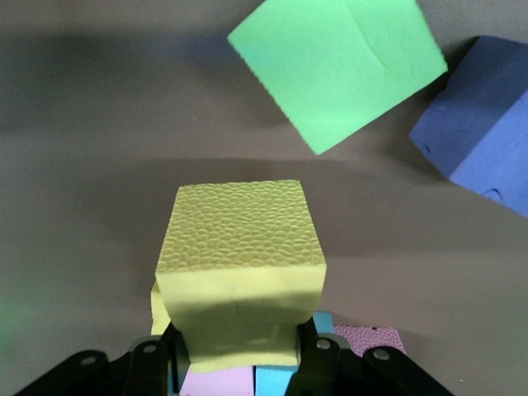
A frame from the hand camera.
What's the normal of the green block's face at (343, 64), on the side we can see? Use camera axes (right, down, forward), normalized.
[-0.07, 0.52, -0.85]

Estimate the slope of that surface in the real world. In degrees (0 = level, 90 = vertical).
0 degrees

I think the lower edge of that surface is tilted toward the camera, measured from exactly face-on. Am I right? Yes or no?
no

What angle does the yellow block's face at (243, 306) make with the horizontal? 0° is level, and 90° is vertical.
8 degrees

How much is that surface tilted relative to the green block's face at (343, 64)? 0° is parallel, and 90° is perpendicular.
8 degrees

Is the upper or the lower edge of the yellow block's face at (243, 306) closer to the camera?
upper

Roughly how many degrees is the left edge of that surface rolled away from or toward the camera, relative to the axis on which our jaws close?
toward by 3 degrees

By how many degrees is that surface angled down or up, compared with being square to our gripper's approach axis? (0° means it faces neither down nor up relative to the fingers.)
down by 25 degrees

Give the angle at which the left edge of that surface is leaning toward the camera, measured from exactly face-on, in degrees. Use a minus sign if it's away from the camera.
2

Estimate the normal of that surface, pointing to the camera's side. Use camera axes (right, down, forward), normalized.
[0.06, 0.52, -0.85]

